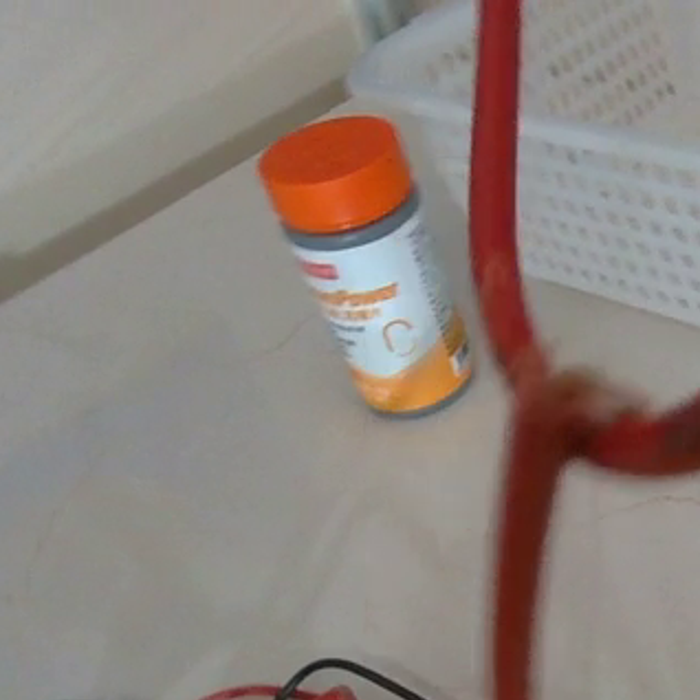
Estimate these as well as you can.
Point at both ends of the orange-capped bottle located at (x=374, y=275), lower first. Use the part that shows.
(x=432, y=411) and (x=310, y=124)

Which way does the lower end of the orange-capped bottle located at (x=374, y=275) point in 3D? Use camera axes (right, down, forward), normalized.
x=0.35, y=0.79, z=0.50

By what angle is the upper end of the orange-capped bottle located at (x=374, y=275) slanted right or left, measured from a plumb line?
left by 1 deg

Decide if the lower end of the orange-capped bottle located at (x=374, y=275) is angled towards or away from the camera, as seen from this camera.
away

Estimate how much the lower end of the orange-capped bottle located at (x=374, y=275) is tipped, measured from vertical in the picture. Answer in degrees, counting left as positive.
-23

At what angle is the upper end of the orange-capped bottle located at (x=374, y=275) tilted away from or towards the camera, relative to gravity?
away by 3 deg

